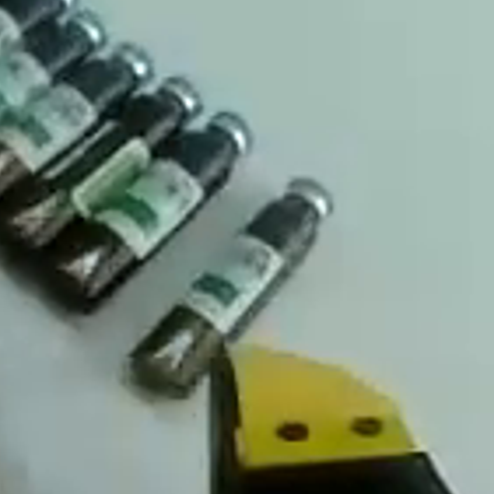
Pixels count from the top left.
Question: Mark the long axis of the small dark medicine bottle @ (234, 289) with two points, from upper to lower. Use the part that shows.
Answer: (322, 190) and (141, 384)

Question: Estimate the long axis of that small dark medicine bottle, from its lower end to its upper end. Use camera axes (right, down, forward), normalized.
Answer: x=0.62, y=-0.68, z=0.40

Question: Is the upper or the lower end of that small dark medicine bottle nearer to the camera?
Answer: Lower

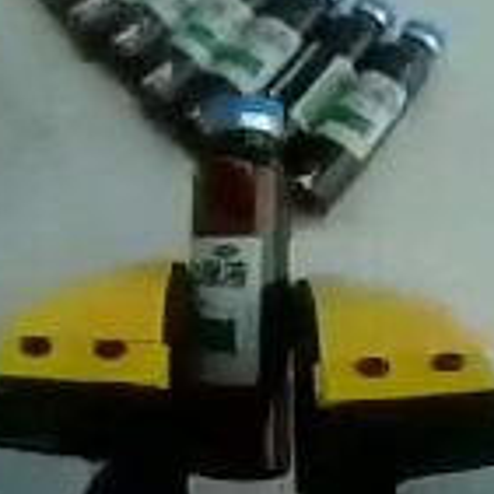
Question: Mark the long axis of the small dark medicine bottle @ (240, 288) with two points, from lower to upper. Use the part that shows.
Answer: (240, 478) and (241, 96)

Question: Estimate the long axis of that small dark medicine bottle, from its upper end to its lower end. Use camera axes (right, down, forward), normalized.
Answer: x=0.00, y=0.97, z=-0.26

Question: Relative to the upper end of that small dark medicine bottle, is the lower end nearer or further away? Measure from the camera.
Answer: Nearer

